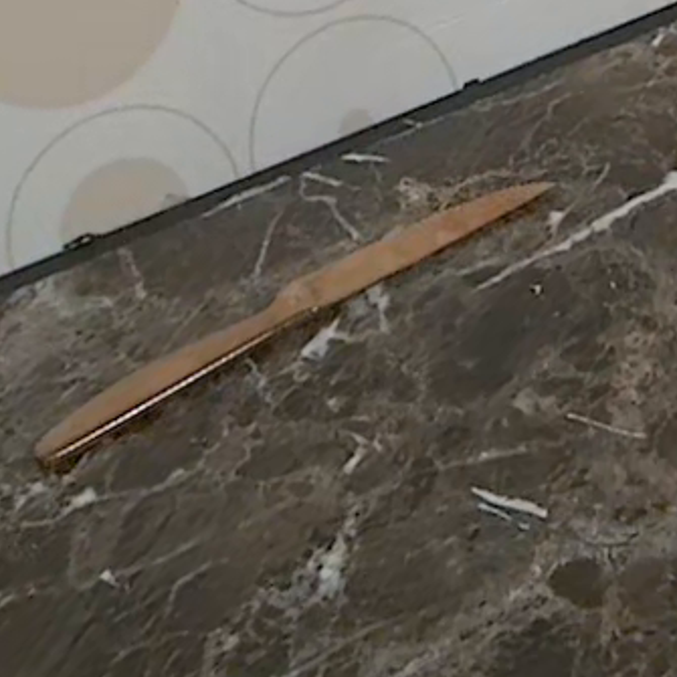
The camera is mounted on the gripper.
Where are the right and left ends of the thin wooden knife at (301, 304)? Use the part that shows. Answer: (546, 172) and (34, 449)
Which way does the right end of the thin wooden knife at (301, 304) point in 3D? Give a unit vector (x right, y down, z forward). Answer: (0.88, -0.43, 0.22)
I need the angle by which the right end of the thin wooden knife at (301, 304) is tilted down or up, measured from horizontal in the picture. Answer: 28 deg up
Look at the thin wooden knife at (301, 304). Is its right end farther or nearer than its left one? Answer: Farther
